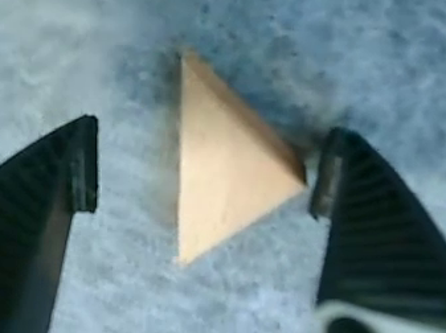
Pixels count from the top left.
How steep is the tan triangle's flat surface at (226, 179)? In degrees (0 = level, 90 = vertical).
3 deg
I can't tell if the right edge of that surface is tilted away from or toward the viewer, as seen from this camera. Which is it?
toward the viewer
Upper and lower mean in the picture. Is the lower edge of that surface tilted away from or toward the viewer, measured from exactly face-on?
away from the viewer
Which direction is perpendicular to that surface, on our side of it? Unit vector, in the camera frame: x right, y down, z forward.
x=-0.16, y=0.52, z=-0.84
